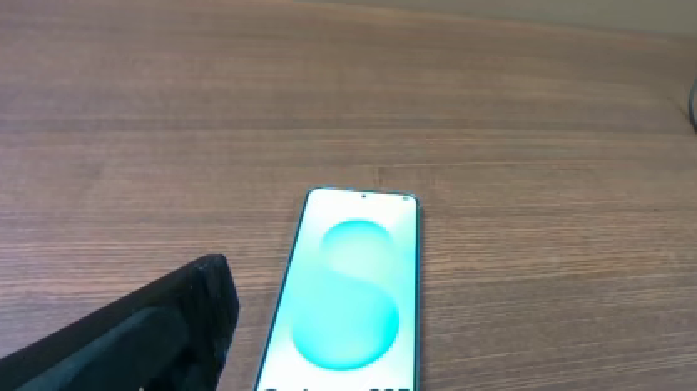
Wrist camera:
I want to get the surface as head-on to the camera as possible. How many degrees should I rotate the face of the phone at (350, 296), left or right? Turn it left by 2°.
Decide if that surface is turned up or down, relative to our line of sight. Up.
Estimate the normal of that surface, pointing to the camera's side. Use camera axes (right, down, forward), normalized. [0.03, -0.74, -0.67]
